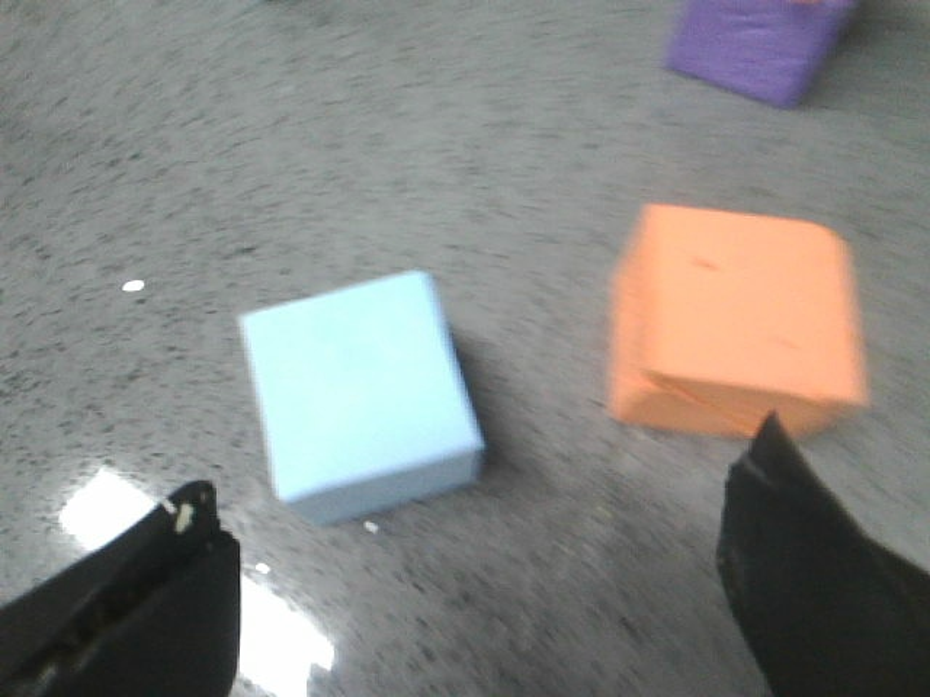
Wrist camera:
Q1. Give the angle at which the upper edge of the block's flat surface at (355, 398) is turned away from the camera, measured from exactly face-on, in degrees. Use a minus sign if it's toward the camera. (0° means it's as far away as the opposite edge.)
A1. 17

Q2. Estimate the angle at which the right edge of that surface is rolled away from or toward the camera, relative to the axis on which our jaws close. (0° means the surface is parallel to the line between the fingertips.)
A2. away from the camera by 4 degrees

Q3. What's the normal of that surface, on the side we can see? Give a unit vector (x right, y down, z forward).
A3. [0.06, -0.36, -0.93]

